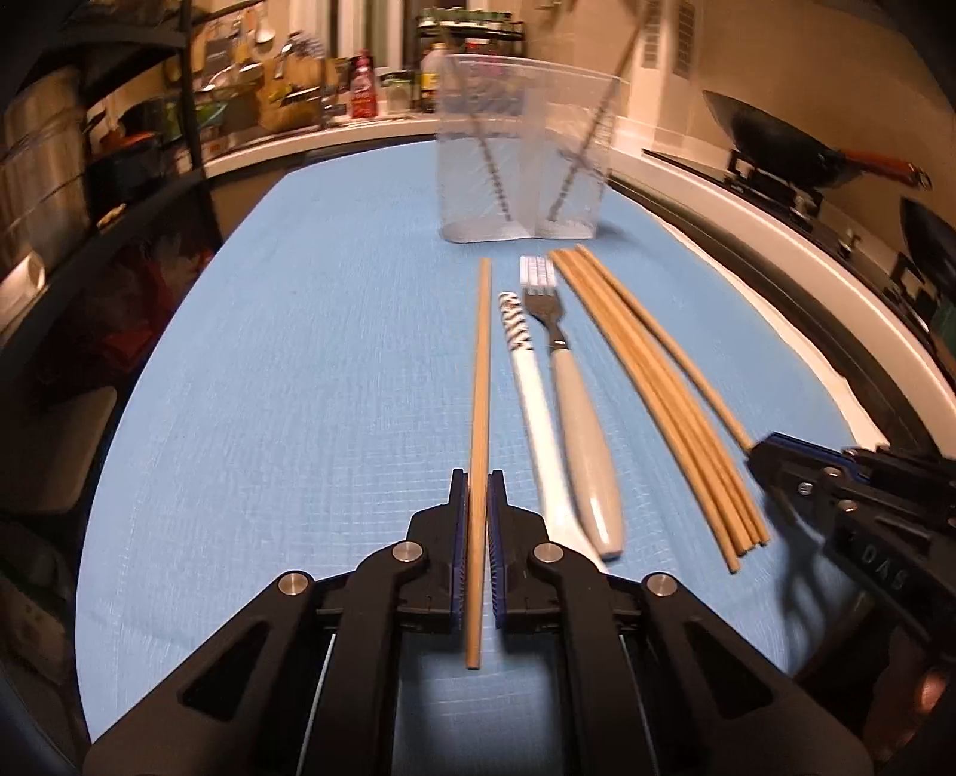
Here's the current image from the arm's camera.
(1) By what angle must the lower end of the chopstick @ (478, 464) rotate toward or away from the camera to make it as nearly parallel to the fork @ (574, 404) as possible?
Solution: Turn it 1° toward the camera
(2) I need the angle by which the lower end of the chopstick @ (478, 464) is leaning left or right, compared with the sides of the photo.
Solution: 2° left
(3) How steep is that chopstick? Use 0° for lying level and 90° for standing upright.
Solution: 2°
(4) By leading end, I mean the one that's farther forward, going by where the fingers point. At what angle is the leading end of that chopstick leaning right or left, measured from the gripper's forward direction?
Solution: 2° right
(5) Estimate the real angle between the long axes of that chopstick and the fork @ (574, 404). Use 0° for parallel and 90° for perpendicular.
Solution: 3°
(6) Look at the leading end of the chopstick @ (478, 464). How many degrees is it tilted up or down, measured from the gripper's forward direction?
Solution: 29° up
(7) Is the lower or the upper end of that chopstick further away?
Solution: Upper
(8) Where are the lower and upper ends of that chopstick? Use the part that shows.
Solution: (472, 668) and (485, 258)
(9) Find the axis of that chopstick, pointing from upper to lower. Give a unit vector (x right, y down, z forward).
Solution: (-0.03, 0.70, -0.72)
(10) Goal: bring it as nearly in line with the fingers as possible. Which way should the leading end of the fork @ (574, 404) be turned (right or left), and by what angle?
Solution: Turn it 1° right
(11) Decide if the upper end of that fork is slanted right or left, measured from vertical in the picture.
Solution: Left
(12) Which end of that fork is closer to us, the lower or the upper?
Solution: Lower
